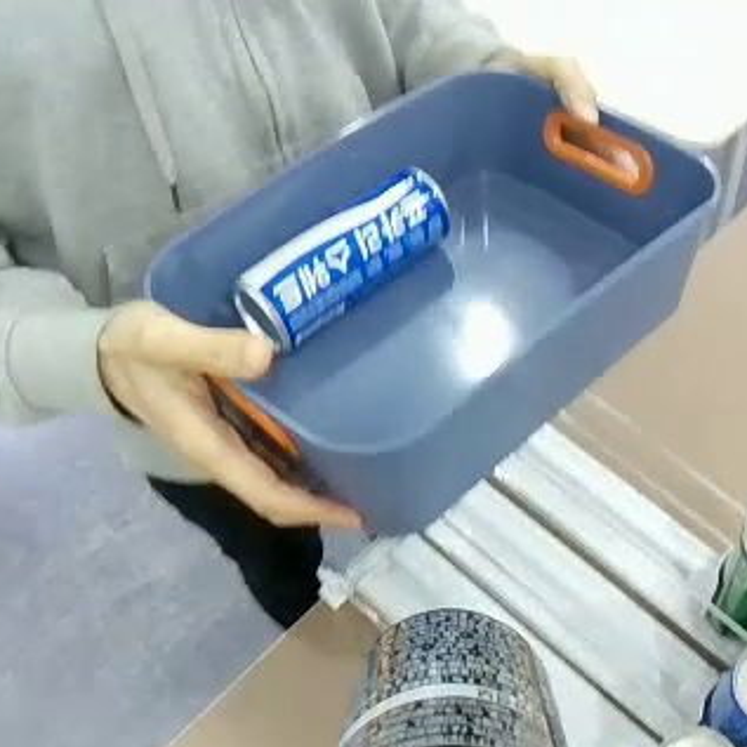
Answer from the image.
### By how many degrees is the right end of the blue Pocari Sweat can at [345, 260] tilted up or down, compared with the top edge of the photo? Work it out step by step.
Ends: right [448, 201]; left [244, 323]
Result: 31 degrees up.

